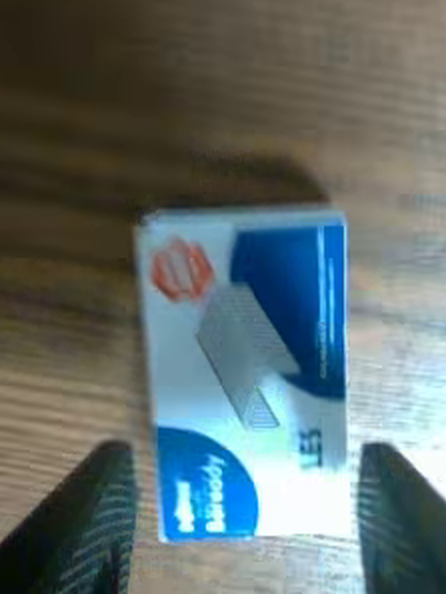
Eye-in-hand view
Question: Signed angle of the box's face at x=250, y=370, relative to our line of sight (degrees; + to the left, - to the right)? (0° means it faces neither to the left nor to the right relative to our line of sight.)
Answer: 2

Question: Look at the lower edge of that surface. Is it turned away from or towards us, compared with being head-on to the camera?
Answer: away from us

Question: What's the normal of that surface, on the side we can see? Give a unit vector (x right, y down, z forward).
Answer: (-0.08, 0.25, -0.97)

